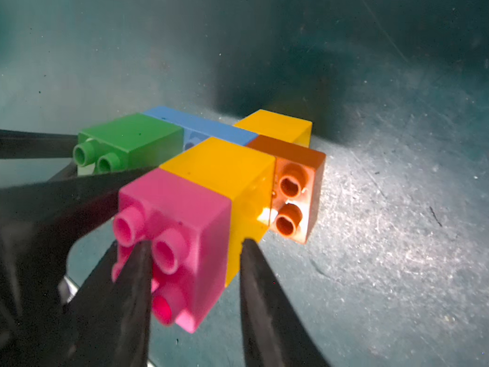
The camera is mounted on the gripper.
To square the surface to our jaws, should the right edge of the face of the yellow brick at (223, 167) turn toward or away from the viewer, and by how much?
Turn it toward the viewer by 3 deg

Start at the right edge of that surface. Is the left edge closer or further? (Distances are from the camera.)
Closer

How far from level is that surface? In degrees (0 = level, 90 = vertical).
87 deg

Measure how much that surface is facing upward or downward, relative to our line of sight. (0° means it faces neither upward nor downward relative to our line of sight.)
Up by 61 deg

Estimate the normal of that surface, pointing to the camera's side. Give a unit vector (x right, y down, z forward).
x=0.13, y=-0.85, z=-0.51

